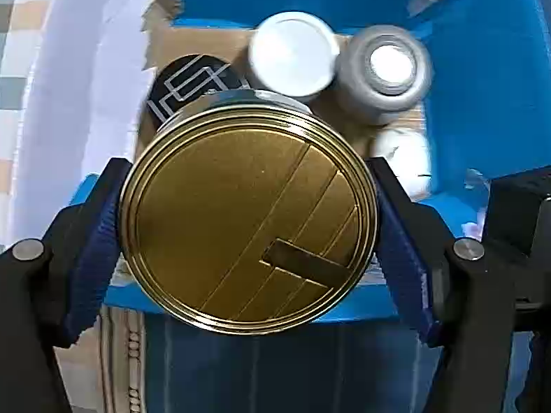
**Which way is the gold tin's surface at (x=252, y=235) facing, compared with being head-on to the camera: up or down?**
down

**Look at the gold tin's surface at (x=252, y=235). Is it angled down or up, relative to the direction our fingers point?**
up

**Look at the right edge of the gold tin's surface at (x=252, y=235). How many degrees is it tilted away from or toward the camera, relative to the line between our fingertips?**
0°

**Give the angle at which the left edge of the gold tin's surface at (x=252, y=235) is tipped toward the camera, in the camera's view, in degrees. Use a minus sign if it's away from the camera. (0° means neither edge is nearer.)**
2

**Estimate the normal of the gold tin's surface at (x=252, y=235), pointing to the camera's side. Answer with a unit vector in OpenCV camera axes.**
[0.09, 0.31, -0.95]

